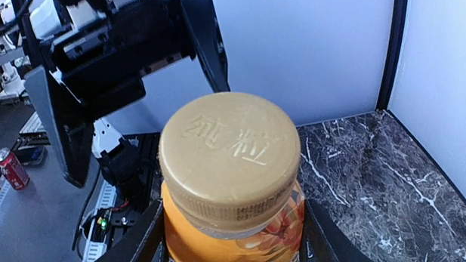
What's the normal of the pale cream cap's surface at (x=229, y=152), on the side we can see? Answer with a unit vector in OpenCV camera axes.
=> (-0.01, -0.65, -0.76)
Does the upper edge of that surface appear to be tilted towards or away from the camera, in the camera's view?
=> away
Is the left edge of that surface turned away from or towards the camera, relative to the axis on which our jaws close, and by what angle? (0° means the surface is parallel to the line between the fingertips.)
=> 0°
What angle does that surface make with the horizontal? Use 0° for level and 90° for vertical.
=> 10°
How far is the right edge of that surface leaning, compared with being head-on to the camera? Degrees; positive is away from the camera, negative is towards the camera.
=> -1
